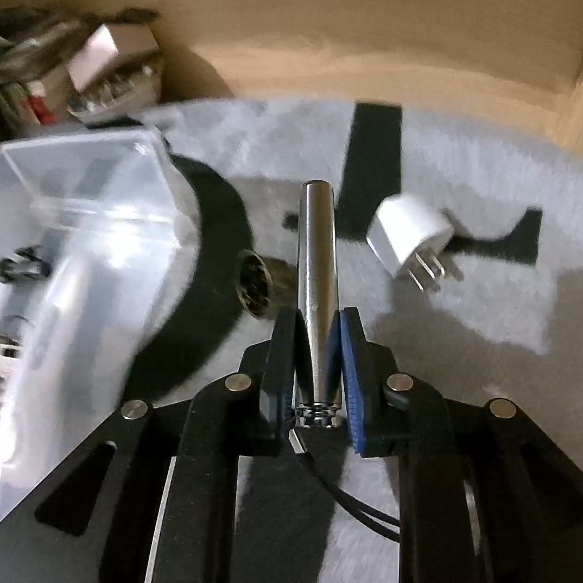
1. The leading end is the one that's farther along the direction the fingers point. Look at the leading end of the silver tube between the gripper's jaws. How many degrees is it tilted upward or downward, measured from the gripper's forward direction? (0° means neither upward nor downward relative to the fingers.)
Up by 38°.
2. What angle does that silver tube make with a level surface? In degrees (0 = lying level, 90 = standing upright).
0°.
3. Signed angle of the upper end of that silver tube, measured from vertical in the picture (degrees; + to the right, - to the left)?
0
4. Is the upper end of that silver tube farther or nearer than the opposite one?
Farther.
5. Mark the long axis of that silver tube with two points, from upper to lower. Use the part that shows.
(318, 180) and (317, 425)
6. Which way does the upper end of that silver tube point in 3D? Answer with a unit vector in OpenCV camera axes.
x=0.04, y=-0.89, z=0.46
